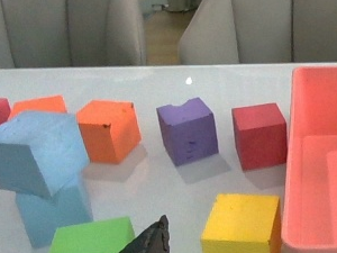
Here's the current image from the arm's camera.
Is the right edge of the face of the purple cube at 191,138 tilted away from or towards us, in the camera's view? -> away
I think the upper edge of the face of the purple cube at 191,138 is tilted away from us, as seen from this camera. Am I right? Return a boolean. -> false
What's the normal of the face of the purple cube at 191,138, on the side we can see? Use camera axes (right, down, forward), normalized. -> x=0.26, y=0.44, z=-0.86
